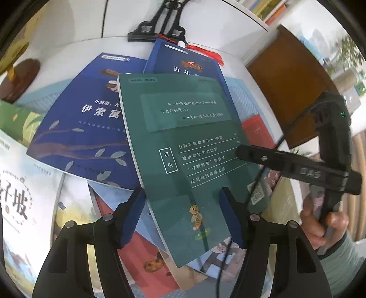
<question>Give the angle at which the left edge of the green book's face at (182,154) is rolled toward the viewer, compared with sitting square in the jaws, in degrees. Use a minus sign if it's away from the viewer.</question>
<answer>23</answer>
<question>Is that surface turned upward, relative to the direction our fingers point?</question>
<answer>Yep.</answer>
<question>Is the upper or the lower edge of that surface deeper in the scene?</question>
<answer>The upper edge.</answer>
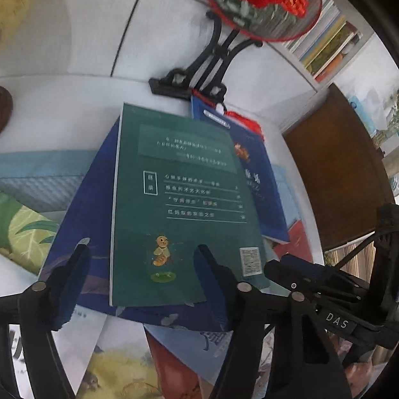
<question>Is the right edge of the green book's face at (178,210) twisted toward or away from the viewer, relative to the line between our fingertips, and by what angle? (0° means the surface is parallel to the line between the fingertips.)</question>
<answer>14 degrees away from the viewer.</answer>
